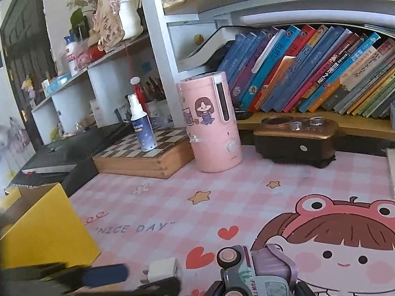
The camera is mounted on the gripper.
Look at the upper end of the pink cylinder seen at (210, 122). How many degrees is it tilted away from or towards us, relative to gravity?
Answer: 1 degree away from us
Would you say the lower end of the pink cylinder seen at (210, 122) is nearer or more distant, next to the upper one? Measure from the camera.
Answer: More distant
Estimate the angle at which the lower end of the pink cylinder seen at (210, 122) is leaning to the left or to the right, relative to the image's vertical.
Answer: 12 degrees to the right
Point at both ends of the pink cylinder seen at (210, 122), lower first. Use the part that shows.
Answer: (221, 171) and (200, 74)
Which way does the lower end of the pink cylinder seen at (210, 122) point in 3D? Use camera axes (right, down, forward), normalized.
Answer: [0.25, 0.91, 0.33]
